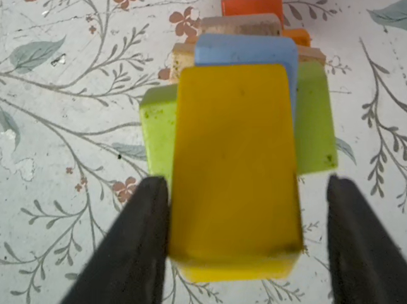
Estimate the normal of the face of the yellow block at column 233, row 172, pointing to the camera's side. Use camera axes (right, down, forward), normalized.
[-0.04, -0.17, -0.98]

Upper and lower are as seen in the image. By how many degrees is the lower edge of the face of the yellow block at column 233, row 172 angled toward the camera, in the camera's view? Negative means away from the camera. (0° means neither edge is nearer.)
8

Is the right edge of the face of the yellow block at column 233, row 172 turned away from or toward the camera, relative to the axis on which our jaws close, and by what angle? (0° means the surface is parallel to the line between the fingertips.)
2 deg away

